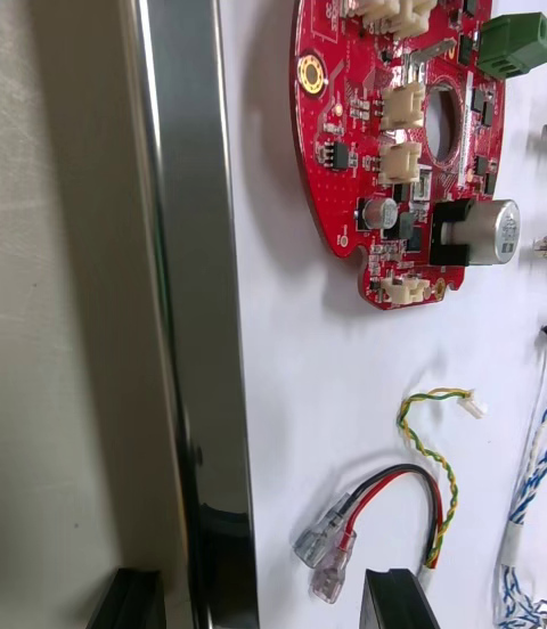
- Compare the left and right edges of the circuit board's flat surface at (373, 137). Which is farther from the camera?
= right
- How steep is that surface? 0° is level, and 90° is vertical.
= 5 degrees
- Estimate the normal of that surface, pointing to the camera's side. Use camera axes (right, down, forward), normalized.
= [0.65, 0.12, -0.75]
